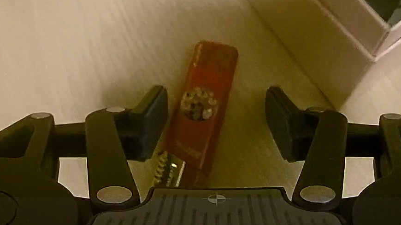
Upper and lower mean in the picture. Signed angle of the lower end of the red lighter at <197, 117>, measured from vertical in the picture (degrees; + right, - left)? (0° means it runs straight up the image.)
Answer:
-16
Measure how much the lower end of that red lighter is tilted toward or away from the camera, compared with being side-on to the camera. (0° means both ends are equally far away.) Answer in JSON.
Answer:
{"direction": "toward", "degrees": 22}
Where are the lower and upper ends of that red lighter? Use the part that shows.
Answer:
<176, 191> and <217, 42>
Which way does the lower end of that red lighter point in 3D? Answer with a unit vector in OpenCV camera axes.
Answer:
[-0.24, 0.90, -0.37]
